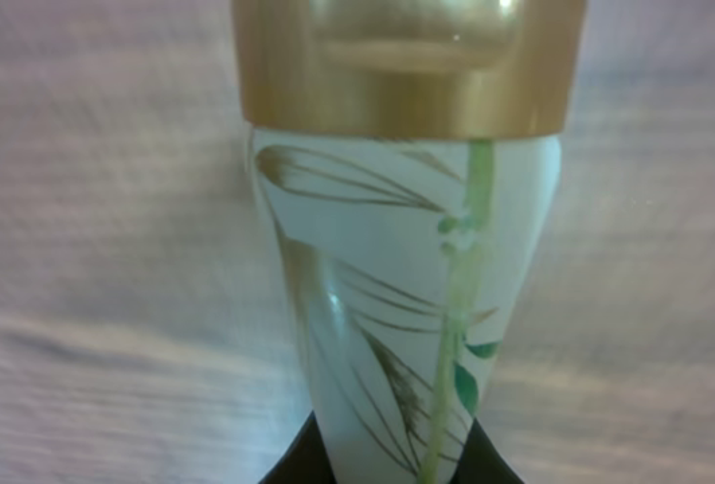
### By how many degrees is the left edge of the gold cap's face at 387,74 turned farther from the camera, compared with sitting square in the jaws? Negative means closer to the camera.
2

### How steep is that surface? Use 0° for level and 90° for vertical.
6°

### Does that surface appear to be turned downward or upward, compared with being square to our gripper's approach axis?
Up

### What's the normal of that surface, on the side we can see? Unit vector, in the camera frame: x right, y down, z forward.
x=-0.12, y=0.27, z=-0.96

